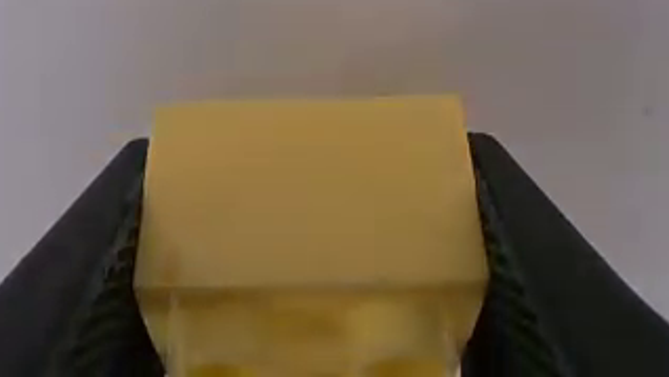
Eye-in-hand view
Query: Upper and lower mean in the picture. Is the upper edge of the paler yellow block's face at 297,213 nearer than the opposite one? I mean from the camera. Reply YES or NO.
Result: NO
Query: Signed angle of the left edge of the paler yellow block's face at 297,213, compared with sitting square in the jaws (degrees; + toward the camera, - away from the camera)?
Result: -1
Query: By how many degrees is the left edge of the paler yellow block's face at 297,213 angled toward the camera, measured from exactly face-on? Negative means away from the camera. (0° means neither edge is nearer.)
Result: -3
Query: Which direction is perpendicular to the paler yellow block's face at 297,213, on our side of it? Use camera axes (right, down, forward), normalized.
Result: [-0.01, -0.36, -0.93]
